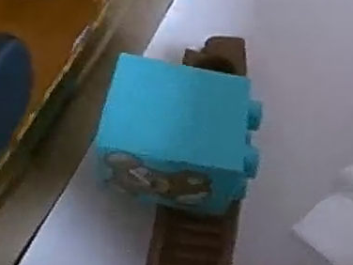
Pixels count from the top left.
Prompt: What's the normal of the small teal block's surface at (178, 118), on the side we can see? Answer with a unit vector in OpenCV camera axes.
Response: (0.08, -0.47, -0.88)

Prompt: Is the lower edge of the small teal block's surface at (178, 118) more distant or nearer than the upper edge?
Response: Nearer

